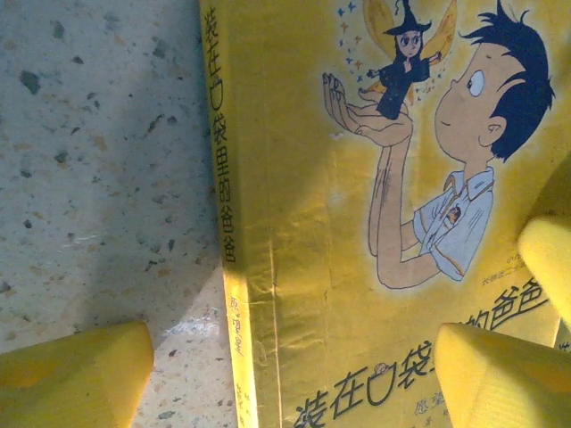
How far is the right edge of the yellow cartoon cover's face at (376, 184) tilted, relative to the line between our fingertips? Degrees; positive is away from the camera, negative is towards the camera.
26
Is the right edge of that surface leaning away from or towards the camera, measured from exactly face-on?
away from the camera
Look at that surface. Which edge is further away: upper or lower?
the lower edge
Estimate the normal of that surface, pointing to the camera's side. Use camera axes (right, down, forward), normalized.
[0.42, 0.23, -0.88]
